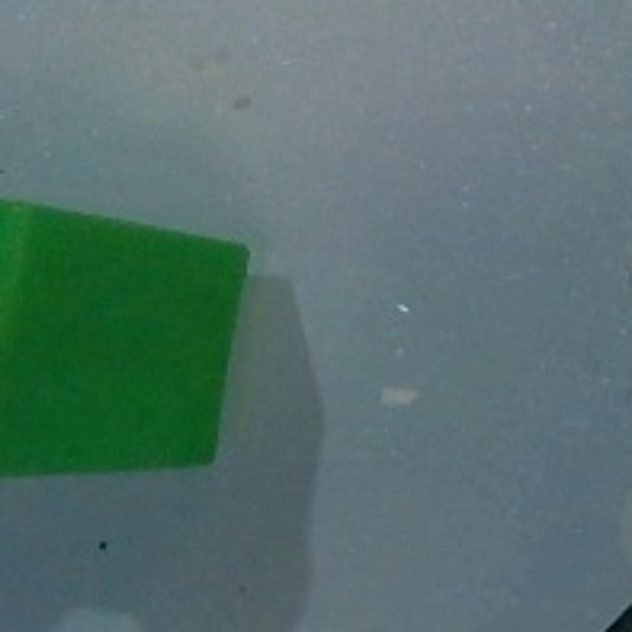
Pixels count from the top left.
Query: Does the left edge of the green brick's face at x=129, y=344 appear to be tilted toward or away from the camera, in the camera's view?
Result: Toward.
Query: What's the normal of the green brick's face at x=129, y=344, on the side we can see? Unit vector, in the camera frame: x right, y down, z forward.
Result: (0.87, 0.10, -0.49)
